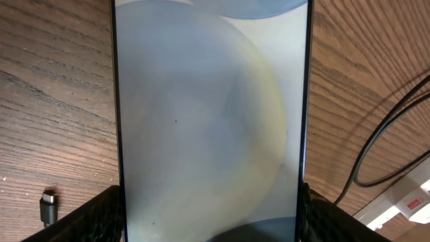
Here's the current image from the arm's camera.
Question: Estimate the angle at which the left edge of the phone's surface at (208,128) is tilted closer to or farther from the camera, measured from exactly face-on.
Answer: farther from the camera by 3°

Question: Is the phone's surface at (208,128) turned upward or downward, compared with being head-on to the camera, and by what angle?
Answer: downward by 12°

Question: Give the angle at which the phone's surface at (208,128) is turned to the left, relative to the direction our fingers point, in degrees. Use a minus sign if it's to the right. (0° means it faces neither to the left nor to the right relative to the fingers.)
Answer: 1

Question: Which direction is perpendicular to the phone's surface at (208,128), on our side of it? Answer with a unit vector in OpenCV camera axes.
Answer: x=-0.02, y=0.17, z=-0.99

